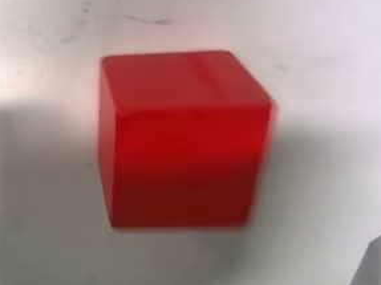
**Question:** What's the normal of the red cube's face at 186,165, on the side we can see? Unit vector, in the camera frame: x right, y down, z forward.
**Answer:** x=0.27, y=0.47, z=-0.84

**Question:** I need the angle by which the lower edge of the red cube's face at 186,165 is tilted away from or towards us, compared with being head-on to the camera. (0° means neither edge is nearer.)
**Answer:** Away by 32 degrees

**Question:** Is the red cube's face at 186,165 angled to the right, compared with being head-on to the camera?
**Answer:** Yes

